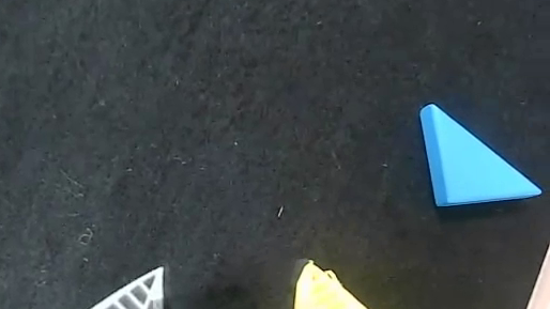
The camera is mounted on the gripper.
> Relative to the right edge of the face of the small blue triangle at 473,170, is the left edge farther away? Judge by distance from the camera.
no
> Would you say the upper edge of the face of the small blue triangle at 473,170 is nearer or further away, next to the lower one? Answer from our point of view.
further away
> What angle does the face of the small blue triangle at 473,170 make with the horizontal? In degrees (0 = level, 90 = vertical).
2 degrees
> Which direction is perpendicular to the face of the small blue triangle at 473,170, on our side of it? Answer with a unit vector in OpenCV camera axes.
[0.21, -0.21, -0.95]
